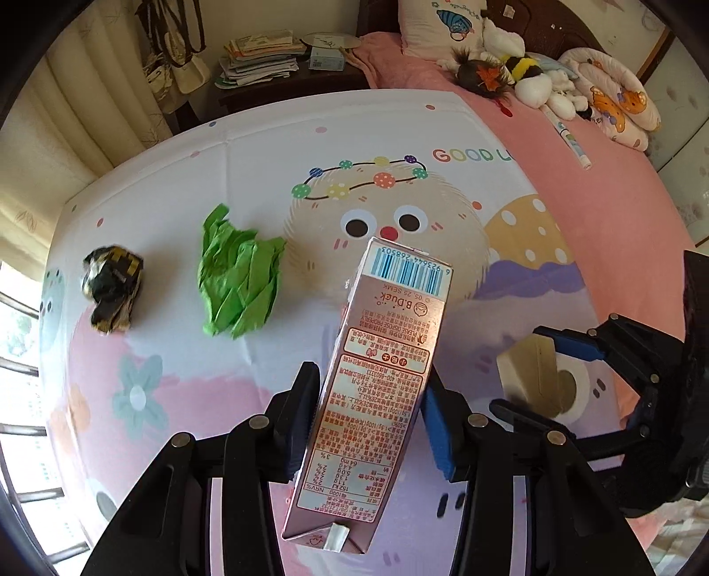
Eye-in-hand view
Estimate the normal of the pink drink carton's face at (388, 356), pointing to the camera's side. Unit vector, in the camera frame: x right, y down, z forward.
(0.06, -0.27, -0.96)
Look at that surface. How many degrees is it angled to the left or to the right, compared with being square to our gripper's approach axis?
to the right by 5°
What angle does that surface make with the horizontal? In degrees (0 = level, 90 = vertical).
5°
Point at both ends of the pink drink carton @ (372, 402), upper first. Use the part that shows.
(411, 246) and (325, 552)
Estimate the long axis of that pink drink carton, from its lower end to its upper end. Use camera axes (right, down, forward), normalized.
(0.27, -0.91, 0.30)
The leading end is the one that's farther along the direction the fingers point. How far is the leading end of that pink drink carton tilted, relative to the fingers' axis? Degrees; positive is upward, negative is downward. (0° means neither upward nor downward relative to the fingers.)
59
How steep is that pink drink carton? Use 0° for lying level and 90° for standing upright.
3°
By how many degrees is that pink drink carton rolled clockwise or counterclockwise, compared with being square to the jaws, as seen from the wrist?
clockwise by 17°
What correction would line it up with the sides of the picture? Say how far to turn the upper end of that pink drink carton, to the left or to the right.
turn it to the left by 16°
